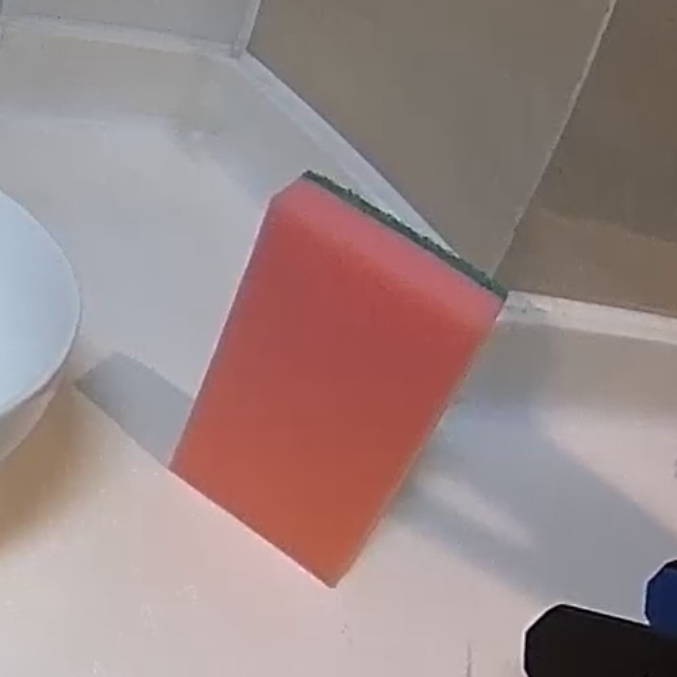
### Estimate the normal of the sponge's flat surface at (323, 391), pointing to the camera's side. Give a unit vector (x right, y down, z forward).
x=-0.35, y=0.40, z=-0.85

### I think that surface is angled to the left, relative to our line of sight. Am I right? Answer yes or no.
yes

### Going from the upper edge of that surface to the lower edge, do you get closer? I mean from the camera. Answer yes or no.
no

